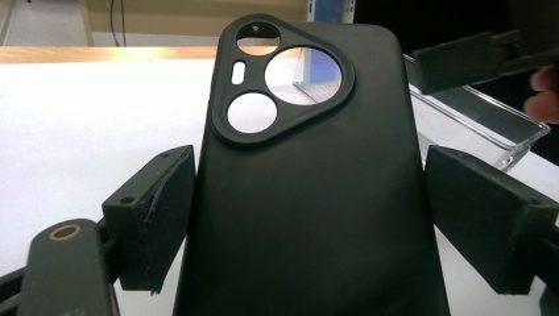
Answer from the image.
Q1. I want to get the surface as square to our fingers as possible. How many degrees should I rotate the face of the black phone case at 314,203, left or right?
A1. turn it right by 1°

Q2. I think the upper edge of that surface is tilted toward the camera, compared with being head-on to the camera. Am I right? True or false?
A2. false

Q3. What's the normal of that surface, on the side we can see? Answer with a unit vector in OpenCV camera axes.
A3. (-0.02, -0.34, -0.94)

